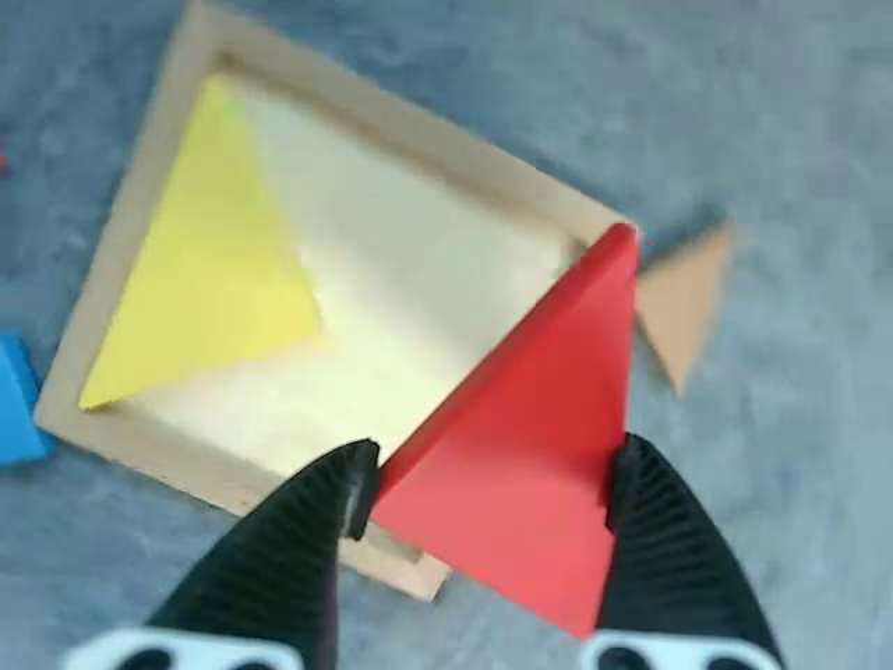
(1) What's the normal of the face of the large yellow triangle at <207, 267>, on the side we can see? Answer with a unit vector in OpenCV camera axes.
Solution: [-0.01, 0.20, -0.98]
